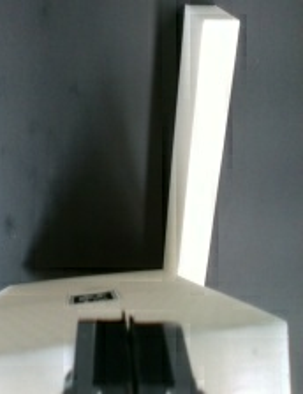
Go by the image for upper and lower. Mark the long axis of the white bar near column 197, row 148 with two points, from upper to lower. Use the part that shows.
column 213, row 6 and column 182, row 280
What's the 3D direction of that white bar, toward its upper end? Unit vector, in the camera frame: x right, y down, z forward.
[0.11, -0.88, -0.47]
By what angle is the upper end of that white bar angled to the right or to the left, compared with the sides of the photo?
to the right by 7°
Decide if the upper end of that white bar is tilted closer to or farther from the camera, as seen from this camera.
closer to the camera
